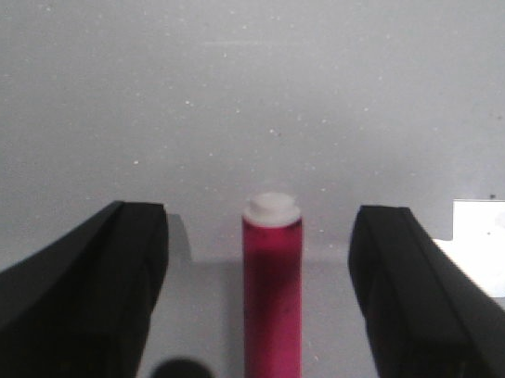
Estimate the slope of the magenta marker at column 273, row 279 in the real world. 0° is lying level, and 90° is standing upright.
3°
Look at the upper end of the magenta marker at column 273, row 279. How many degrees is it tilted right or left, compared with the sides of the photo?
left by 1°
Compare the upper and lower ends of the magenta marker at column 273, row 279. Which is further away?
the lower end
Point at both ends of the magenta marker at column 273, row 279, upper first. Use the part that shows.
column 271, row 193 and column 274, row 377
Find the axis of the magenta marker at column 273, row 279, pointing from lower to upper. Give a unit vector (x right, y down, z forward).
[-0.02, -0.98, -0.20]
